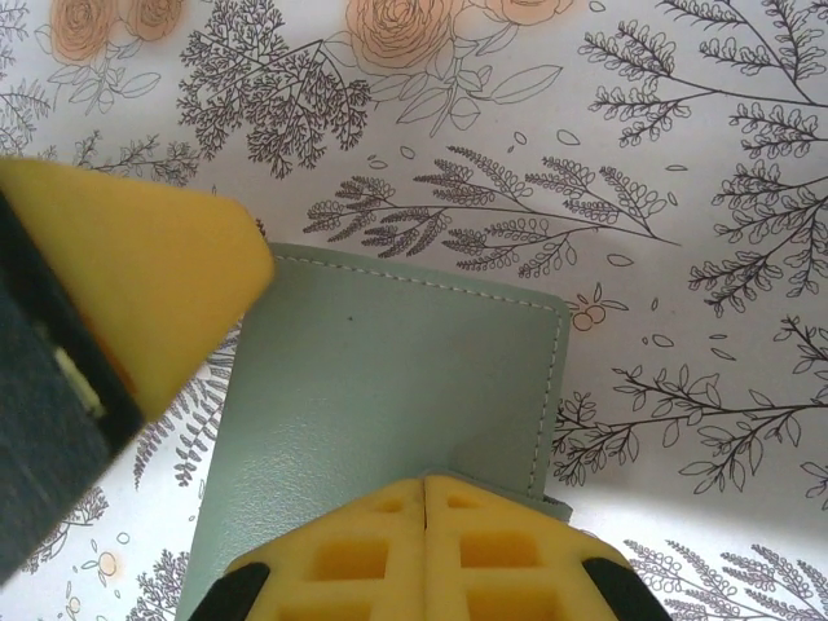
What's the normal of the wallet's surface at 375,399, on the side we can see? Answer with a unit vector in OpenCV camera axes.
x=-0.06, y=-0.05, z=-1.00
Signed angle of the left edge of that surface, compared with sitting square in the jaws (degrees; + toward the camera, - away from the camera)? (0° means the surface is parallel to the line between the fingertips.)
-3
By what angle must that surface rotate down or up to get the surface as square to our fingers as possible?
turn it 28° down
